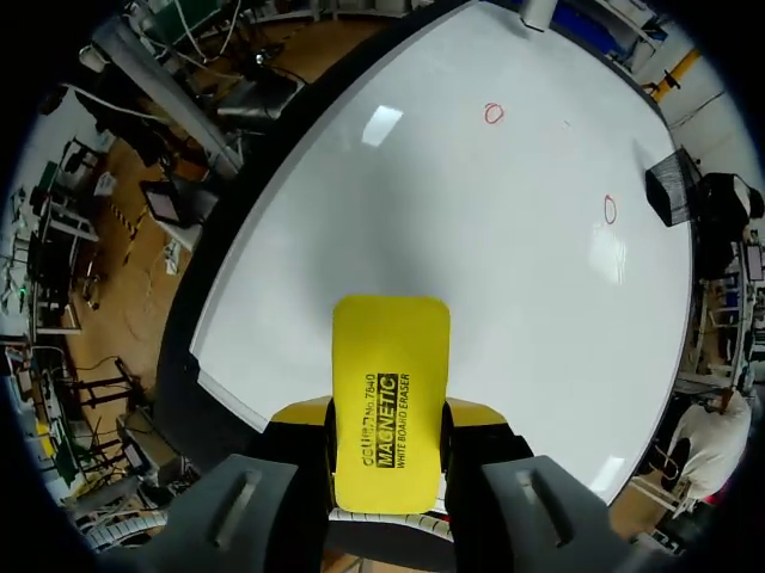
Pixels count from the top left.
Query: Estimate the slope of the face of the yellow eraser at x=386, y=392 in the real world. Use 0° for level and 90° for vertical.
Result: 10 degrees.
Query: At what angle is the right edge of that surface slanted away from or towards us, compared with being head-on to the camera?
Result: 1 degree away from us.
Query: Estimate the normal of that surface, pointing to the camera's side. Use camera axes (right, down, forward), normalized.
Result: x=0.01, y=-0.27, z=-0.96
